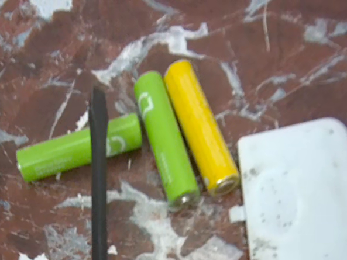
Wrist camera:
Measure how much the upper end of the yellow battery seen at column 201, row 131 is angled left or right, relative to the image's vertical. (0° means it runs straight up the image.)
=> left by 23 degrees
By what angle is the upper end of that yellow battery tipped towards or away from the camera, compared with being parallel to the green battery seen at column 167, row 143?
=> towards the camera by 2 degrees
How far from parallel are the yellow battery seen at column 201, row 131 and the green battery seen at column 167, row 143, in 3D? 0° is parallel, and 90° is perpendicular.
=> 5 degrees
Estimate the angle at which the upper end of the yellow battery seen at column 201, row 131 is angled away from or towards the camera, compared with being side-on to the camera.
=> away from the camera by 30 degrees
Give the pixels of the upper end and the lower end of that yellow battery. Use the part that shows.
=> column 172, row 64 and column 227, row 192
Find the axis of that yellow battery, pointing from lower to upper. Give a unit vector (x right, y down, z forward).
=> [-0.40, -0.75, 0.53]
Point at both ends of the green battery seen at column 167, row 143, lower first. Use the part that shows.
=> column 187, row 205 and column 145, row 73
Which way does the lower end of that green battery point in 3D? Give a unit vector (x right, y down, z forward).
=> [0.32, 0.77, -0.55]
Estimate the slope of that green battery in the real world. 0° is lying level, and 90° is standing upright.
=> 1 degree
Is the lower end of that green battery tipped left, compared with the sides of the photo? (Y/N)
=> N
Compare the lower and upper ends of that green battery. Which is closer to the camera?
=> the lower end
